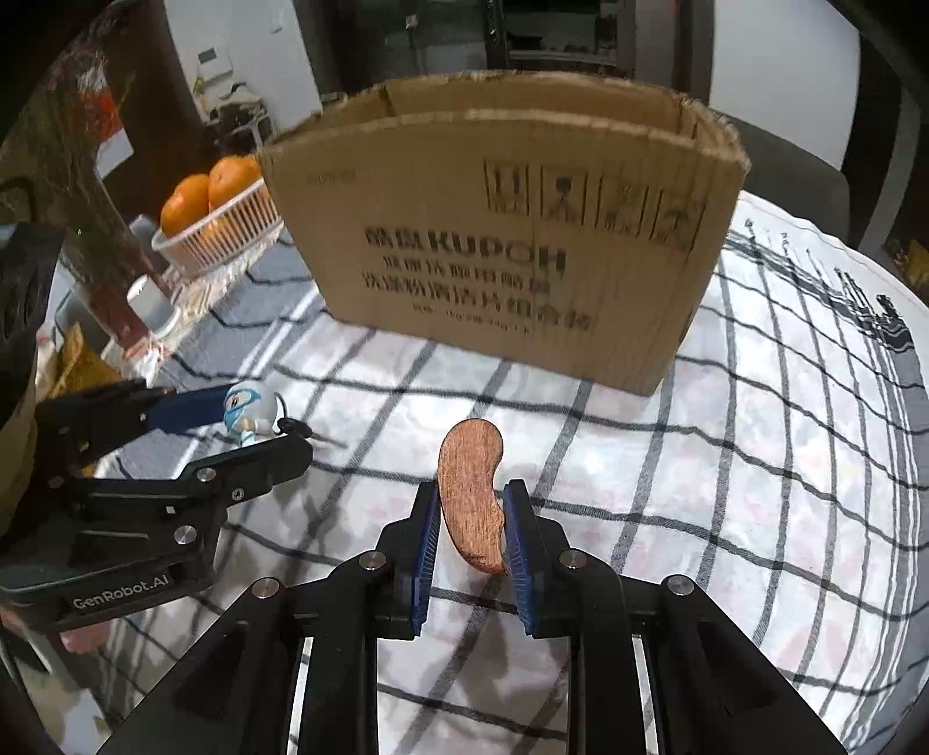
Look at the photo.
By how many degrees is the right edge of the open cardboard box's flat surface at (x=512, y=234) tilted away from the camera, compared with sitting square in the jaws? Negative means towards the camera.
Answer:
-22
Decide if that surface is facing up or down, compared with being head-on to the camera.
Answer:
down
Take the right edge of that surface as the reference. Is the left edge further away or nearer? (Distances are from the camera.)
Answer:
further away
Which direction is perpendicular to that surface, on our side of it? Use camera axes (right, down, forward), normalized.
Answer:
(-0.38, 0.80, -0.47)
